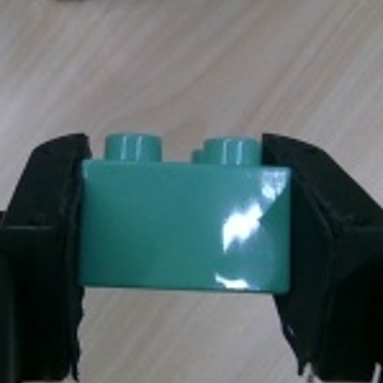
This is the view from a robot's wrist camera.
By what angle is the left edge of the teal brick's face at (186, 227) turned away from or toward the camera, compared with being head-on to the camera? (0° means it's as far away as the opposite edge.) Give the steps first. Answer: Normal (right, down, forward): x=0.08, y=-0.07, z=-0.99
Result: 4° toward the camera
